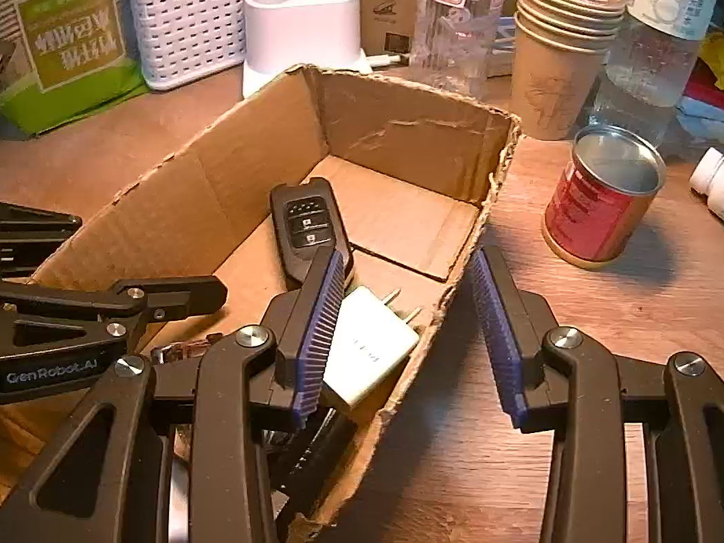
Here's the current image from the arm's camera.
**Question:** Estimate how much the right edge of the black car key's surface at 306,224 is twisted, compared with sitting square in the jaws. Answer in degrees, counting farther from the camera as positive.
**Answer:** 2

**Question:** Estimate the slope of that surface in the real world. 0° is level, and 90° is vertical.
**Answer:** 5°

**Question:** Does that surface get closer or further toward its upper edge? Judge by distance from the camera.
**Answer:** Further

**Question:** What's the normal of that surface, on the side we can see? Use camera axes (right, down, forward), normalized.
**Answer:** x=-0.05, y=-0.47, z=-0.88

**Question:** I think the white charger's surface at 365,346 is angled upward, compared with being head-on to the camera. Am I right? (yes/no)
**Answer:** Yes

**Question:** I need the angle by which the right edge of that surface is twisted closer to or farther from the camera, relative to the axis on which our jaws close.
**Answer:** 7° farther

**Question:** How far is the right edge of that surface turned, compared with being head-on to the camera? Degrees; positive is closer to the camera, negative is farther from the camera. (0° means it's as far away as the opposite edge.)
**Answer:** -3

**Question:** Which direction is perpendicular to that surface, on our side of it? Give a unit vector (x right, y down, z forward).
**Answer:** x=0.05, y=-0.52, z=-0.85

